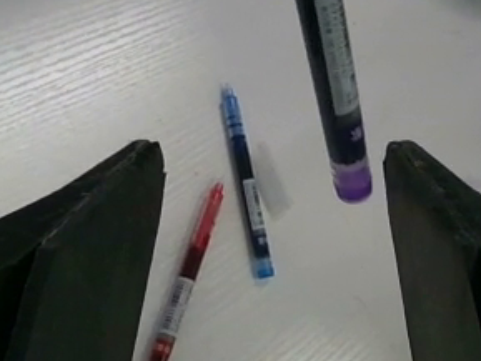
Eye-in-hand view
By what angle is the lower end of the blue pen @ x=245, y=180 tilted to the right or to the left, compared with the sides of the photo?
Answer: 12° to the right
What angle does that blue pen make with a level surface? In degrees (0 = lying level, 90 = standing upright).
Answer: 0°
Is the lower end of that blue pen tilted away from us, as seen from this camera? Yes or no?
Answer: No
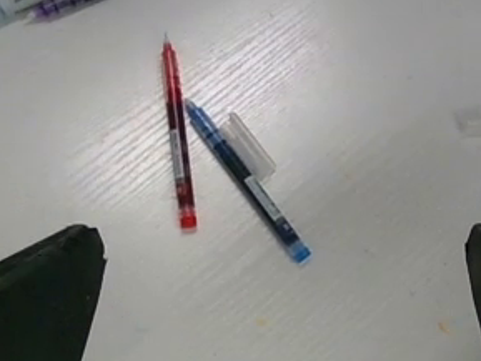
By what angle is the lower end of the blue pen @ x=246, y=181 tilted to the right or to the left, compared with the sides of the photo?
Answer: 37° to the right
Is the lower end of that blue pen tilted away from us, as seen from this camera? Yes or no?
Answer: No
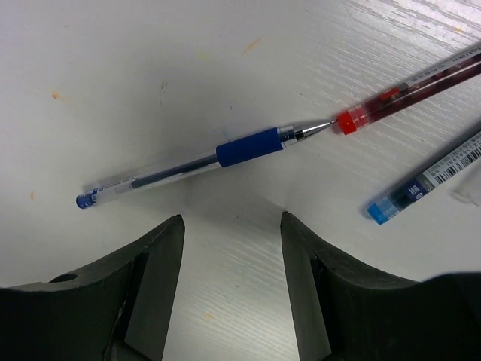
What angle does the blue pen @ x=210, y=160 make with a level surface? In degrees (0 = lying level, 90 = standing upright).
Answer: 2°
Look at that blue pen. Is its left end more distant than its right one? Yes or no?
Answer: Yes
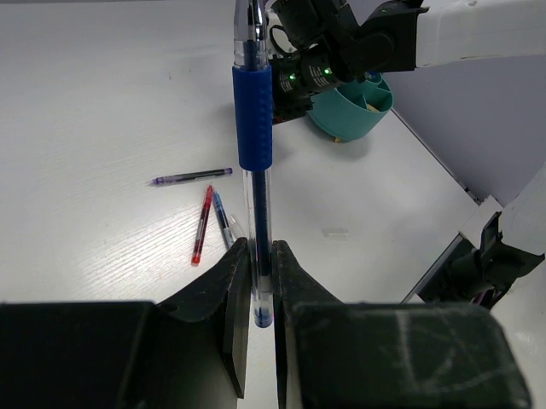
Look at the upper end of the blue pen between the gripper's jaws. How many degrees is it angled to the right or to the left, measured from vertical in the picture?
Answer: 3° to the left
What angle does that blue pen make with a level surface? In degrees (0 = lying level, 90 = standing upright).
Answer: 59°
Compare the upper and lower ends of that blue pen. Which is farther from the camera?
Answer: The lower end
